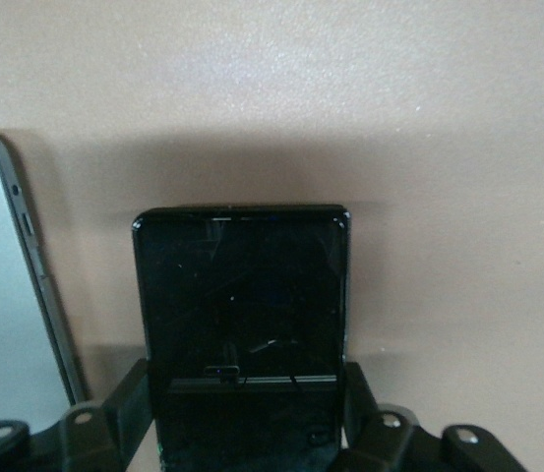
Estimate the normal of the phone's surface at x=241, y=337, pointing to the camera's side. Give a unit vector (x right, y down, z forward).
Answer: (-0.04, 0.23, -0.97)
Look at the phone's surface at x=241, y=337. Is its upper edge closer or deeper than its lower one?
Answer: Closer
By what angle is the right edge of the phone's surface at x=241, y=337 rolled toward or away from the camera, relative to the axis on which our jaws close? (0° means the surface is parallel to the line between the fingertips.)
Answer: Toward by 2°
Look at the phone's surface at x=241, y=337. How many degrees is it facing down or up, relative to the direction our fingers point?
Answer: Down by 7°
